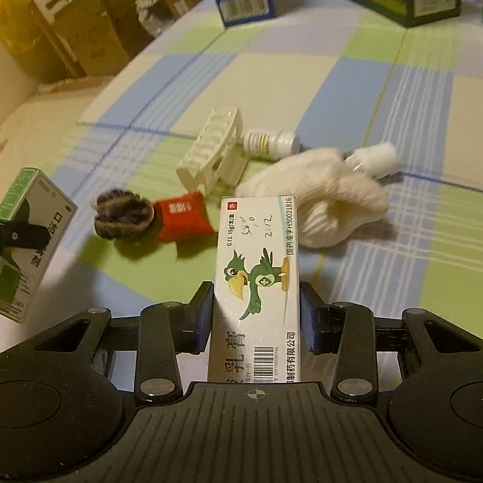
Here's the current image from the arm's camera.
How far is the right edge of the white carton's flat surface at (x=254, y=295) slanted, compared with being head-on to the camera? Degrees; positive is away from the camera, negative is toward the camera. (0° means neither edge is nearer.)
-5
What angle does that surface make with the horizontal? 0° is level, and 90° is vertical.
9°.
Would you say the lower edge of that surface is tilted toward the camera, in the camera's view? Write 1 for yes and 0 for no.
1
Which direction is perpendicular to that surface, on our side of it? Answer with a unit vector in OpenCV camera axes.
(-0.11, -0.46, -0.88)
